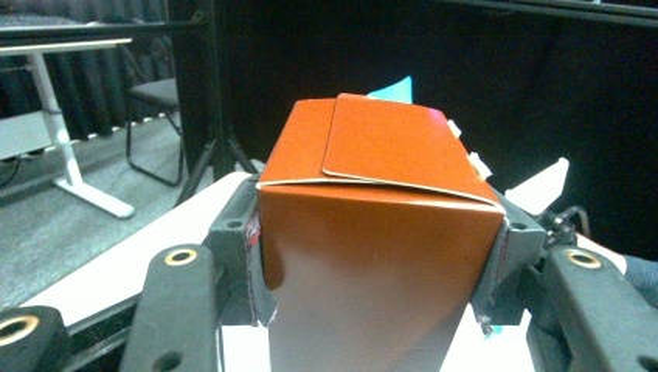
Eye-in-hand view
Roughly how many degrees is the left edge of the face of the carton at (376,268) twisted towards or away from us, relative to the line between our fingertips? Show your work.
Normal (right, down, forward): x=-0.05, y=0.48, z=-0.88
Line between the fingertips: x=1.00, y=0.01, z=0.00
Result: away from us by 3°

